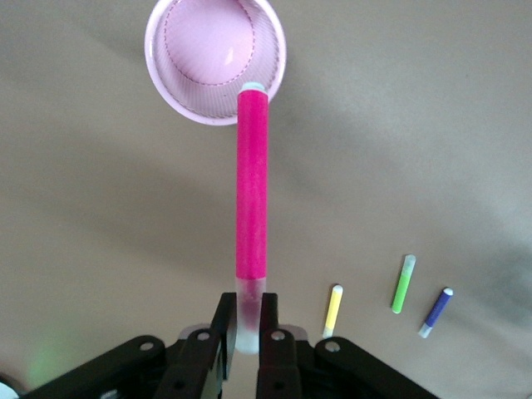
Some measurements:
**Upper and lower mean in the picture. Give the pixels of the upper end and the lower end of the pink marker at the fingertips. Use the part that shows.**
column 252, row 82 and column 249, row 352

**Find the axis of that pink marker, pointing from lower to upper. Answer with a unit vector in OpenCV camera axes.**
[0.01, -1.00, -0.02]

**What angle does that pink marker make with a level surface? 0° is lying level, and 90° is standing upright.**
31°

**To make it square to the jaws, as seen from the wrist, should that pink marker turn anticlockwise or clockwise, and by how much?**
turn it anticlockwise by 2°

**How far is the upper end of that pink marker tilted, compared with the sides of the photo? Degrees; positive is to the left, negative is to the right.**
-1

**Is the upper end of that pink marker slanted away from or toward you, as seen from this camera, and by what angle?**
toward by 5°

